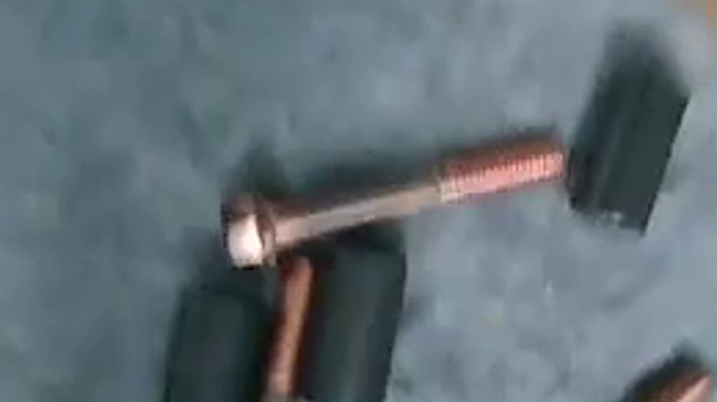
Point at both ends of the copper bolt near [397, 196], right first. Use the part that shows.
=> [565, 152] and [225, 242]
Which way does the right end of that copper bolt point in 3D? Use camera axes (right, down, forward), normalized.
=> (0.96, -0.26, 0.08)
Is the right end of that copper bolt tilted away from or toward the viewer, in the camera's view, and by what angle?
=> Away by 6°.
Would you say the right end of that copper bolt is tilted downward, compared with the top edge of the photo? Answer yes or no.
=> No.
